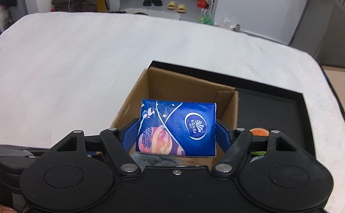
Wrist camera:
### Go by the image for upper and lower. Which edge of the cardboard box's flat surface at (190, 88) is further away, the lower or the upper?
the lower edge

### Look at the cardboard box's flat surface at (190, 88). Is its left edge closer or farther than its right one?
farther

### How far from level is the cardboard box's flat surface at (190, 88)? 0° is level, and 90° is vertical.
84 degrees

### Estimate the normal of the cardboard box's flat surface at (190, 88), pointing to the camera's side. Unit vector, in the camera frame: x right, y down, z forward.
[-0.32, 0.70, -0.64]

